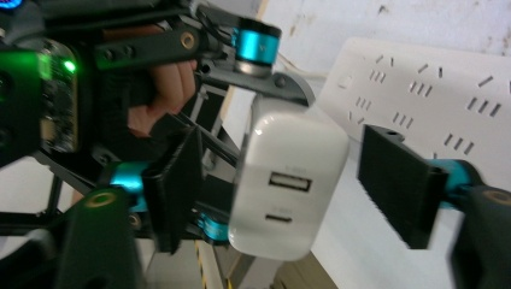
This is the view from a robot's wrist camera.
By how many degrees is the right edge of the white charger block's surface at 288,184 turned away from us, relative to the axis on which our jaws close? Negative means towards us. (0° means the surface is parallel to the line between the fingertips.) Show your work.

Normal (right, down, forward): (-0.04, 0.36, -0.93)
Line between the fingertips: (1.00, 0.01, 0.01)
Result: -2

